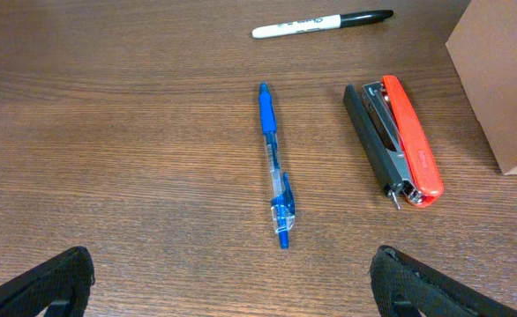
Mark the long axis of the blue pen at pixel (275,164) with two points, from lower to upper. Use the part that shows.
(289,248) and (261,82)
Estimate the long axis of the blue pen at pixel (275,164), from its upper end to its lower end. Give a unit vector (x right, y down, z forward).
[0.12, 0.87, -0.48]
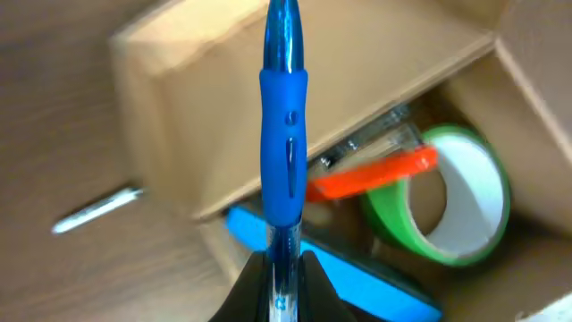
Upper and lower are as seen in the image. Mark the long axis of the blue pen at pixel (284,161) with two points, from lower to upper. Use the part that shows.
(284,321) and (284,0)
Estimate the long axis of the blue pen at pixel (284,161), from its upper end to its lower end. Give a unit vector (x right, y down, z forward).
[0.00, 0.98, 0.19]
